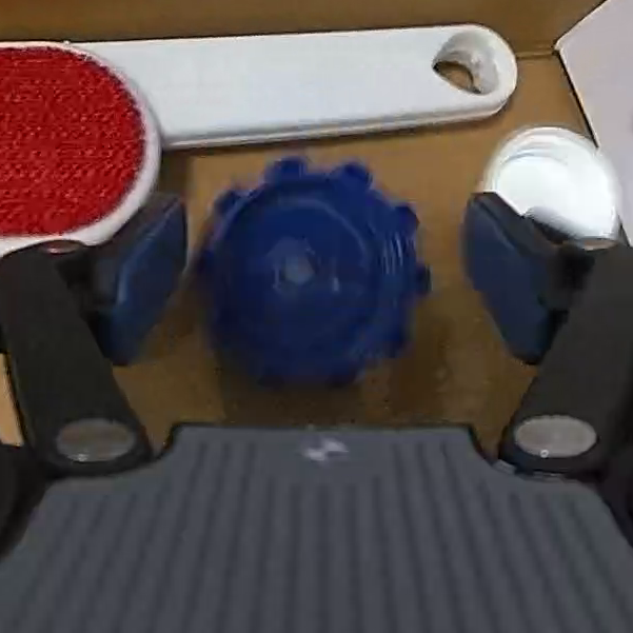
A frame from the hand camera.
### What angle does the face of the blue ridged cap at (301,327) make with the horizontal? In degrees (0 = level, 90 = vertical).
27°.

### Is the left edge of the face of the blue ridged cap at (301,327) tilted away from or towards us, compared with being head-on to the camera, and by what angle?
4° away from us.

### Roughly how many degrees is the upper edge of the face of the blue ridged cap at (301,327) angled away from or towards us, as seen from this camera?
5° towards us.

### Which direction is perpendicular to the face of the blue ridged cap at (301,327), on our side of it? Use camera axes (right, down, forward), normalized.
x=-0.04, y=0.08, z=-1.00

